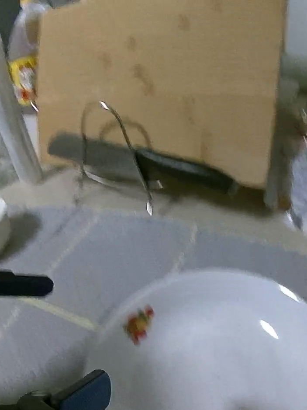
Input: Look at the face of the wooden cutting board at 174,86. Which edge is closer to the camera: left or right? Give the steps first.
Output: Normal (right, down, forward): (-0.48, 0.25, -0.84)
Result: right
